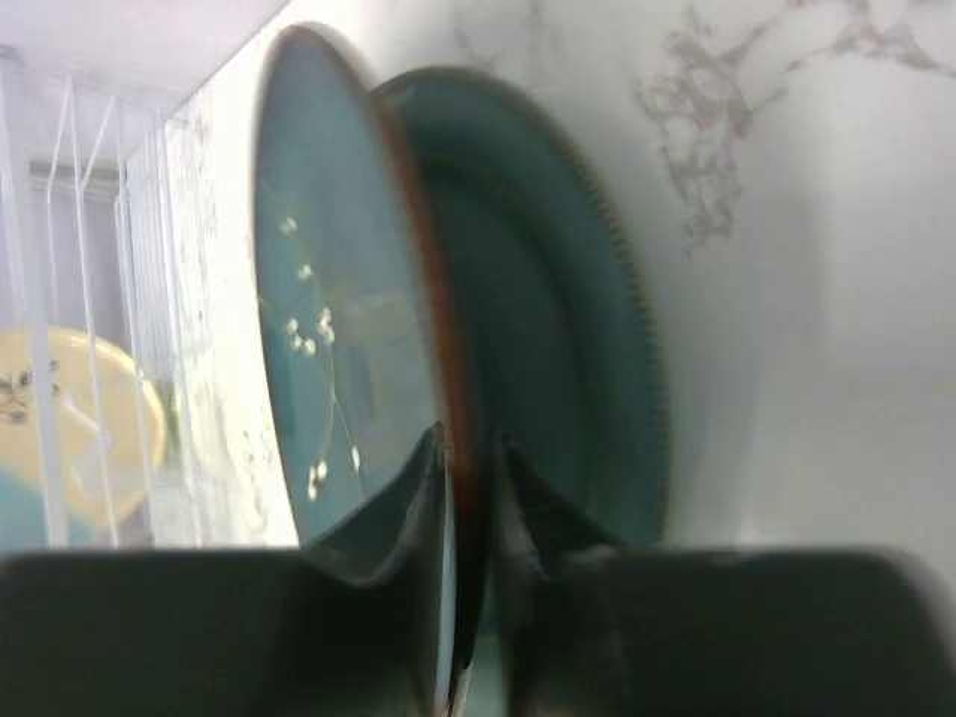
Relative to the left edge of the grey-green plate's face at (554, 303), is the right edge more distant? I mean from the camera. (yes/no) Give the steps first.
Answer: Normal (right, down, forward): [-0.72, 0.12, -0.68]
Result: No
